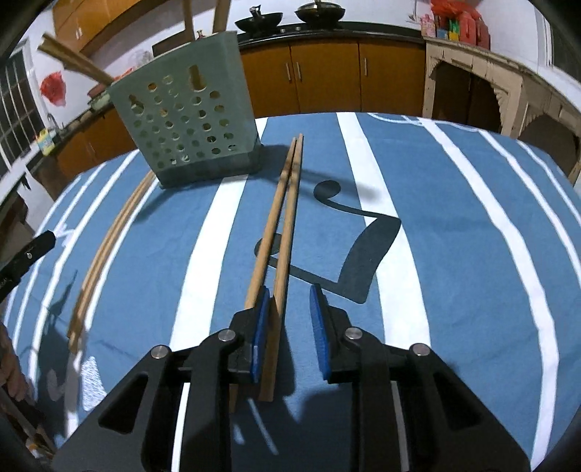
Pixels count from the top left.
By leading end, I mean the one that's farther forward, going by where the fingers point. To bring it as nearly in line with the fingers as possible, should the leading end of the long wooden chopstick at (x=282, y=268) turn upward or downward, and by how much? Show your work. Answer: Ends: upper (x=301, y=133); lower (x=265, y=401)
Axis, lower to upper (right, down, forward): x=0.10, y=-0.78, z=0.61
Fingers: x=0.00, y=-0.26, z=0.97
Result: Turn it 37 degrees down.
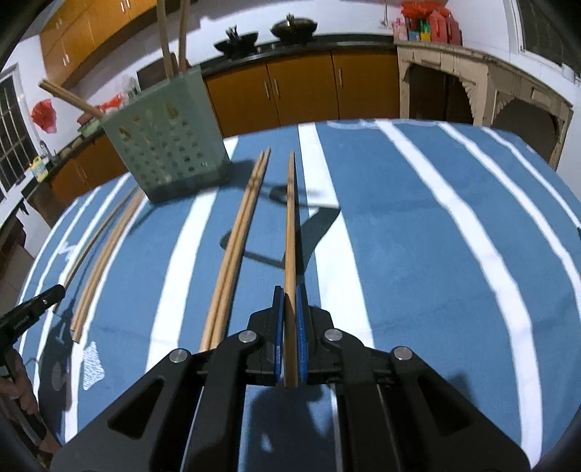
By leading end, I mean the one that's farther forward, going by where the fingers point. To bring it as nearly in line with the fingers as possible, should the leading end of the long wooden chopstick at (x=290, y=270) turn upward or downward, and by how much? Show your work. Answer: Ends: upper (x=290, y=151); lower (x=290, y=387)
Axis, lower to upper (right, down, forward): x=0.00, y=-0.69, z=0.73
Fingers: x=0.00, y=-0.26, z=0.97
Result: Turn it 28 degrees down.
